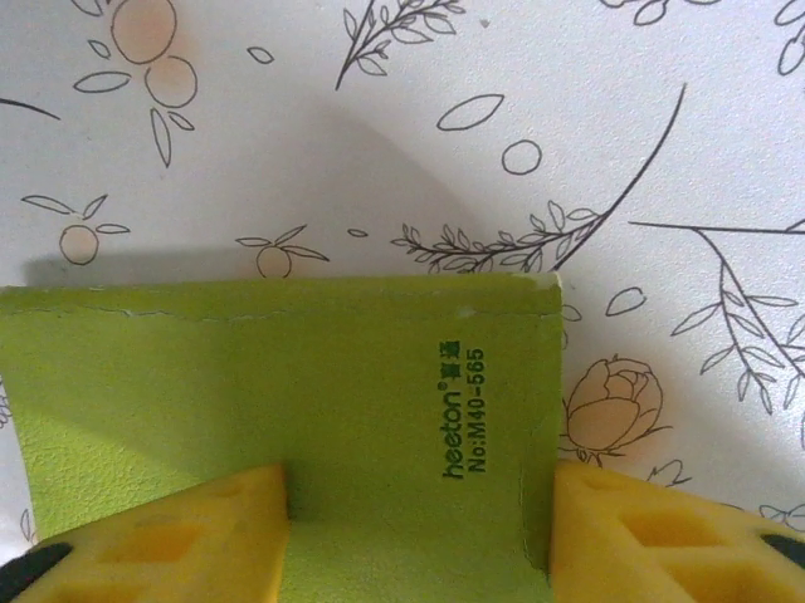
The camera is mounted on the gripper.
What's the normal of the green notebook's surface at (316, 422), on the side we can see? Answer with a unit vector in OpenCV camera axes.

x=-0.14, y=0.21, z=-0.97

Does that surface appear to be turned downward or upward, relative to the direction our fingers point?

upward

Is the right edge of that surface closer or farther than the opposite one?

closer

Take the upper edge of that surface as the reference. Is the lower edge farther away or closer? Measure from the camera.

farther away

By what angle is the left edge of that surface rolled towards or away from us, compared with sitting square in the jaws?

8 deg away from us

